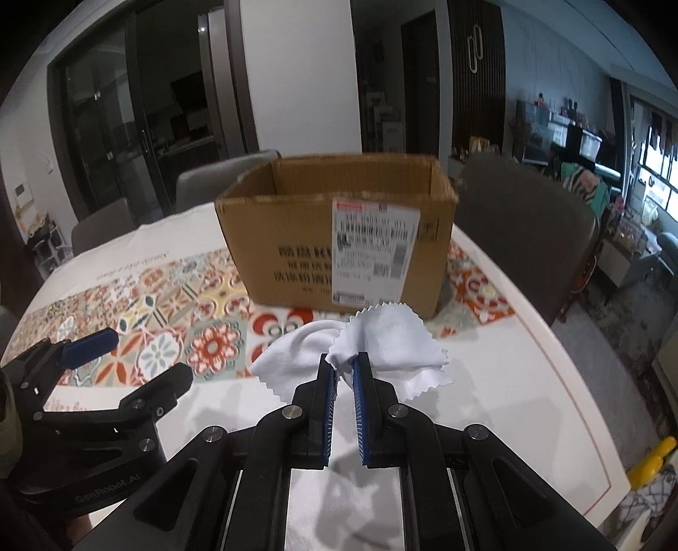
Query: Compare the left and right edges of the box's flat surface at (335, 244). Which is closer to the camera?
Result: Right
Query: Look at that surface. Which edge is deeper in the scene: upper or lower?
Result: Lower
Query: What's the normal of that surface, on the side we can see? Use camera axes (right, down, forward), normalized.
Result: [-0.20, 0.65, -0.73]
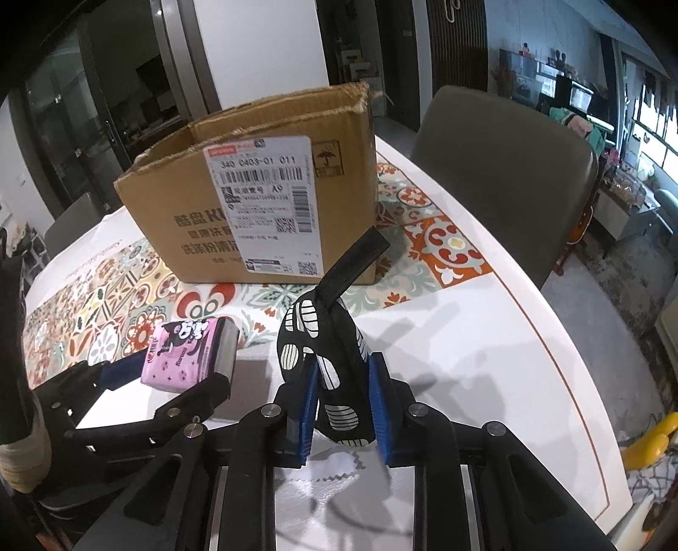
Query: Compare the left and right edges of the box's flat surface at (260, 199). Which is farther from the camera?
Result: Left
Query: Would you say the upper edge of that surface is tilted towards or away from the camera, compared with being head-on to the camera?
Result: Towards
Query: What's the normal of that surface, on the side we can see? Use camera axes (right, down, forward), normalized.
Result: [-0.13, 0.76, -0.63]
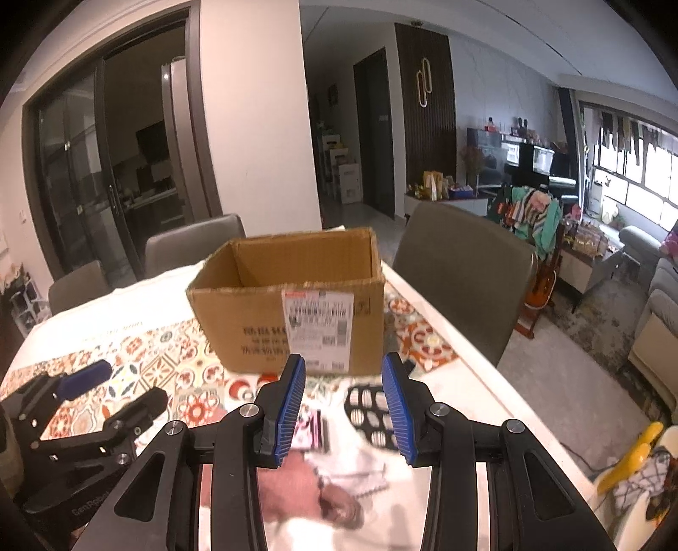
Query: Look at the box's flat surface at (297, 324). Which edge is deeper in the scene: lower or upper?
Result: Lower
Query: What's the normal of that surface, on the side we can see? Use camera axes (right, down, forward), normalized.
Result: [-0.05, 0.53, -0.85]
